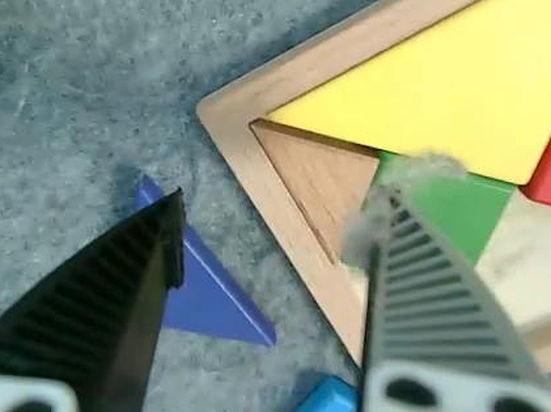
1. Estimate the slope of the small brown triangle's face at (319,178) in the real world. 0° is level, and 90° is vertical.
2°.
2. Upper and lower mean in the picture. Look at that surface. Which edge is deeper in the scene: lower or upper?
Lower.
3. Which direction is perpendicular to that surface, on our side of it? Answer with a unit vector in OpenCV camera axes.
[0.02, 0.48, -0.88]
